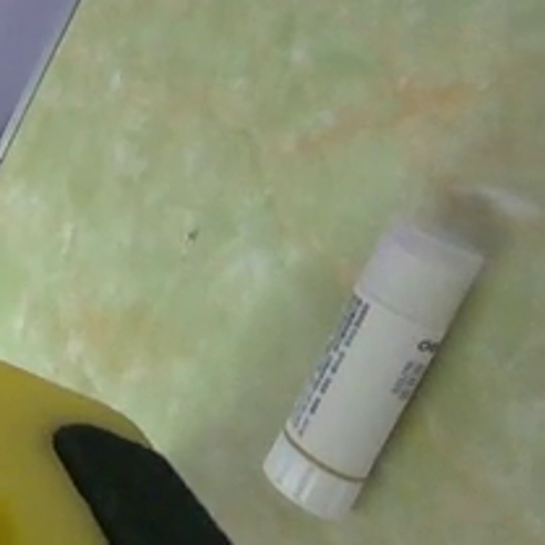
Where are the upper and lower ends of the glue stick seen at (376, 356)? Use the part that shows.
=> (452, 209) and (299, 506)
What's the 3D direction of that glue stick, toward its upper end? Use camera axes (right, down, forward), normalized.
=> [0.45, -0.87, -0.22]
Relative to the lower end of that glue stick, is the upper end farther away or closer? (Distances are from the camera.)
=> Closer
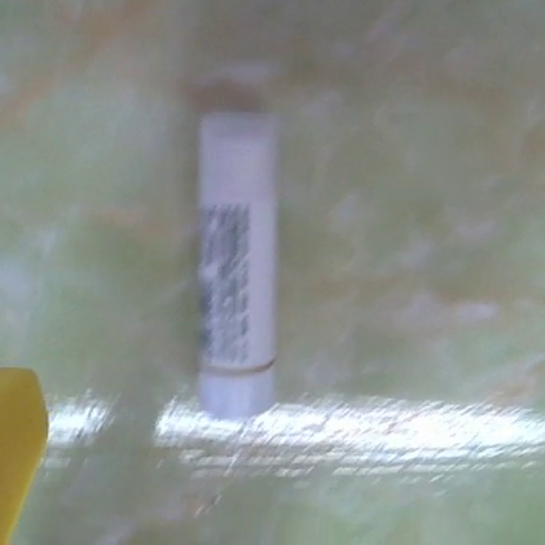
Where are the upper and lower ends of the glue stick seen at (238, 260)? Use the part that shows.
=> (236, 113) and (241, 417)
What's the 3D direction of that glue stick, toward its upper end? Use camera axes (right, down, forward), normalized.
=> [-0.02, -0.97, -0.25]
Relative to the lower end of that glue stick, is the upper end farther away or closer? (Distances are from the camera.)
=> Closer
